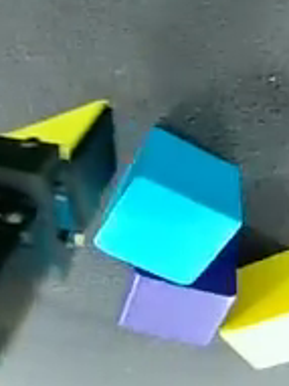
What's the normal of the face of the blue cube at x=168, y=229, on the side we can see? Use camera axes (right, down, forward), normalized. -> [-0.18, 0.50, -0.85]
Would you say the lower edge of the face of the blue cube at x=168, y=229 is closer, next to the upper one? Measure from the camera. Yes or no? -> No.
